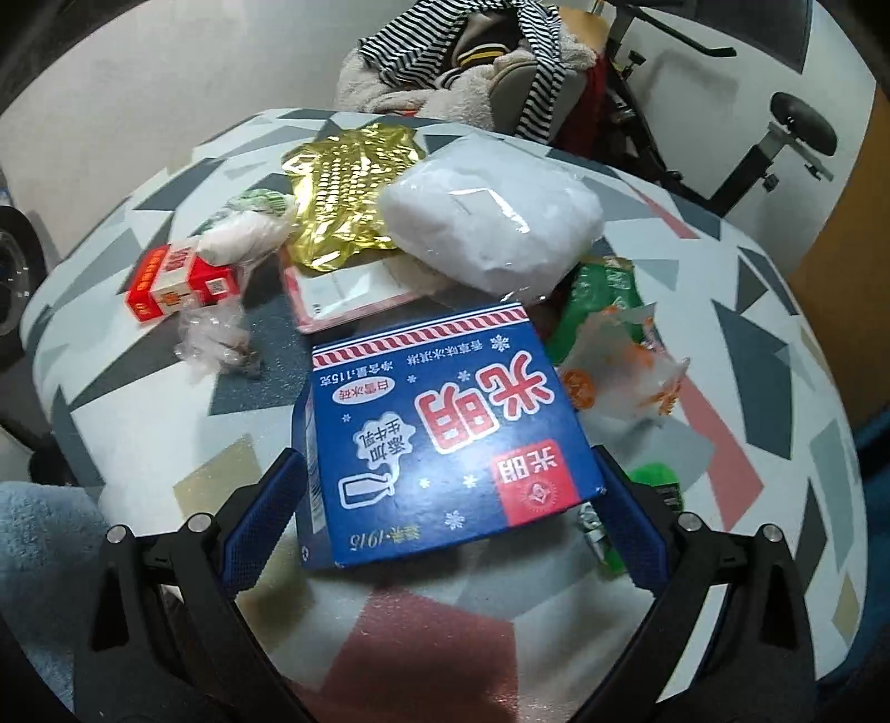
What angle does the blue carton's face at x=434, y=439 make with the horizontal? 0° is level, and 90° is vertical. 7°
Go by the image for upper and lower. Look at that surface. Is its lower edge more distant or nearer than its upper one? nearer
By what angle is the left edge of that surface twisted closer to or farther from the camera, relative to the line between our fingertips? farther by 2°
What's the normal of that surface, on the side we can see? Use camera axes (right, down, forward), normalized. (-0.04, -0.54, -0.84)
